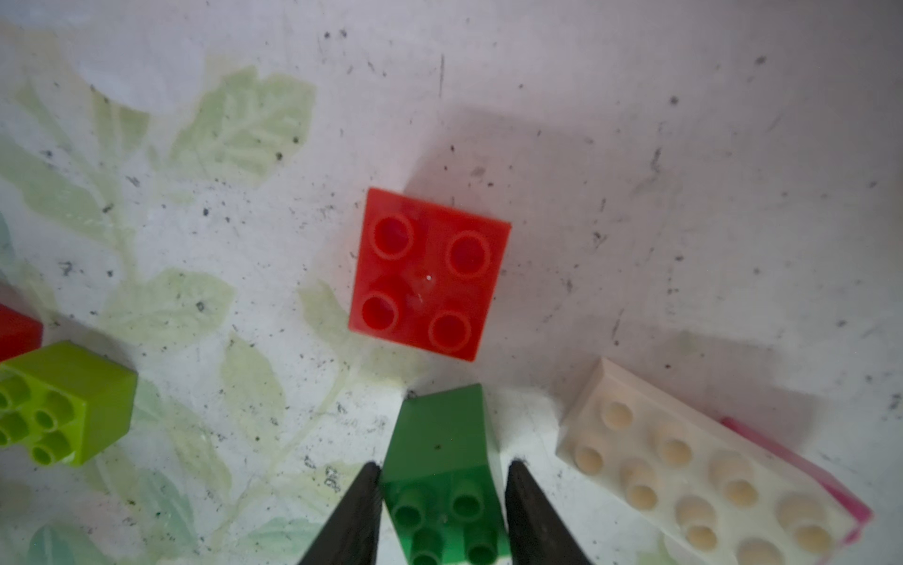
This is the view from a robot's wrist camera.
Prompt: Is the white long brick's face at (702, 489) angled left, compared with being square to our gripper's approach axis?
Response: yep

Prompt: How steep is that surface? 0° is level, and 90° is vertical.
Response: 20 deg

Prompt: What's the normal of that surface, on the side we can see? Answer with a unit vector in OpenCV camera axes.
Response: (-0.35, 0.06, -0.93)

